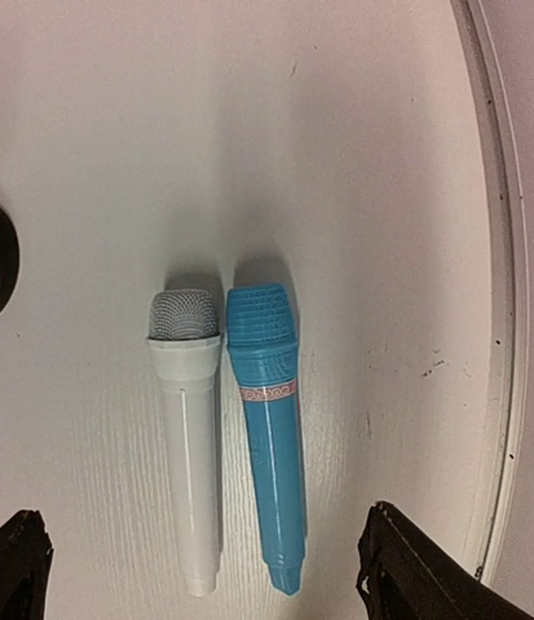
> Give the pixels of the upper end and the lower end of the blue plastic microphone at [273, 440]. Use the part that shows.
[253, 286] and [288, 594]
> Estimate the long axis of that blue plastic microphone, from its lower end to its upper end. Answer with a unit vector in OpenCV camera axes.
(-0.13, -0.98, -0.13)
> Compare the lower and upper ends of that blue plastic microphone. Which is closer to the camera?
Upper.
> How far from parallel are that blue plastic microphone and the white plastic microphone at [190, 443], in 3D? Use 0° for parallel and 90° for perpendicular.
5°.
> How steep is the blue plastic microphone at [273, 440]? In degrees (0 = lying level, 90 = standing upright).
5°.
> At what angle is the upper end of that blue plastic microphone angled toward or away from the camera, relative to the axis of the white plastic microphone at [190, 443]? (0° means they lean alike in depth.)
2° away.
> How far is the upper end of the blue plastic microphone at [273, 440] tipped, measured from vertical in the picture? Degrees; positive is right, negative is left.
-7
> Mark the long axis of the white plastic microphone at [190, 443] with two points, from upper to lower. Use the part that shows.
[177, 290] and [205, 595]
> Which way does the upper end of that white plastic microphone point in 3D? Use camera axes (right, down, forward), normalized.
(-0.05, -0.99, -0.16)
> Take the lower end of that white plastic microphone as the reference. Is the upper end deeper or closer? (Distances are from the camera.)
Closer.
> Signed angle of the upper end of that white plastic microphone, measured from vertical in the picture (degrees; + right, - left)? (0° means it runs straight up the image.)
-5
